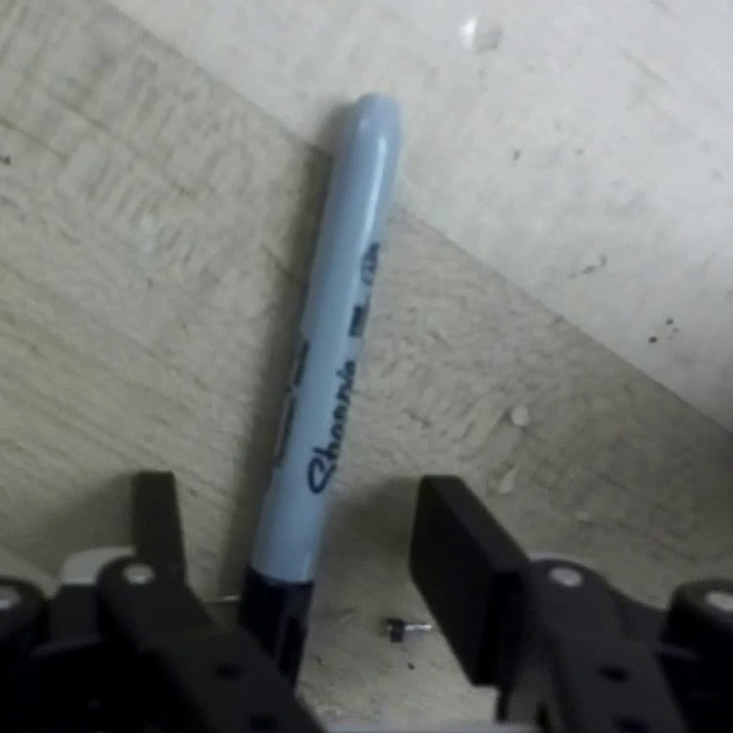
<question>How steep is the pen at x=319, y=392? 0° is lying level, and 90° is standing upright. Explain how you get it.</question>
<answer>Ends: upper x=379, y=94; lower x=262, y=673
Axis, lower to upper (right, down, forward): (0.19, -0.98, -0.06)
Up: (0.32, 0.14, -0.94)
Result: 1°</answer>
